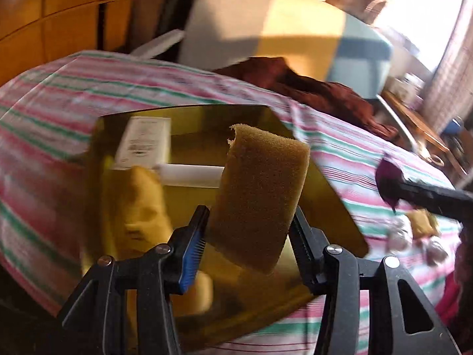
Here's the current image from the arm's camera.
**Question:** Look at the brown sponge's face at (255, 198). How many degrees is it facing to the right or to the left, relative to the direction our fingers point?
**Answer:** 6° to the left.

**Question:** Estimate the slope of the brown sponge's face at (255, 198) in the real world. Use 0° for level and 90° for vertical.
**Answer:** 42°.

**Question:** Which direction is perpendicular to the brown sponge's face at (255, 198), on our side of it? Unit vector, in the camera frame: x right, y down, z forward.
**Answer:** (-0.14, -0.04, -0.99)

